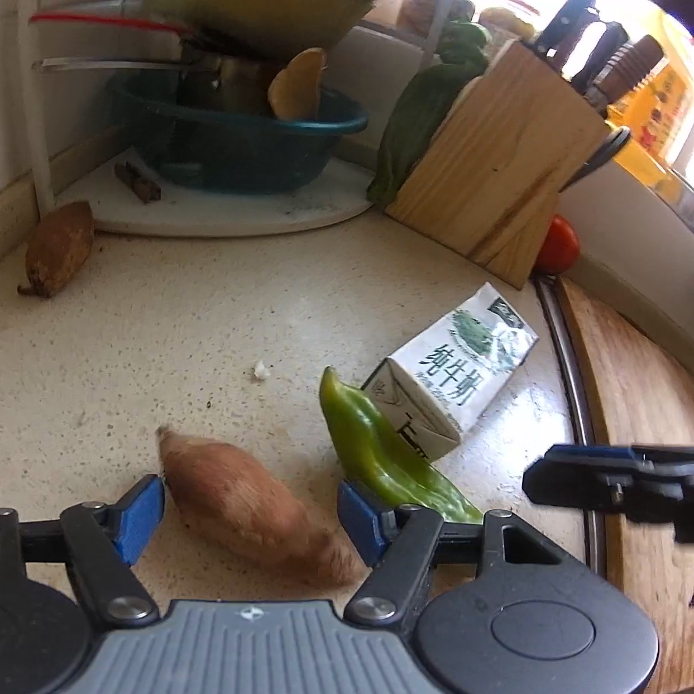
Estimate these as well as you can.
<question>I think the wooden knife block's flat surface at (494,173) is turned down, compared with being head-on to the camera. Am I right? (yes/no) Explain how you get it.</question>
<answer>Normal (right, down, forward): (-0.31, 0.62, -0.73)
Result: yes</answer>
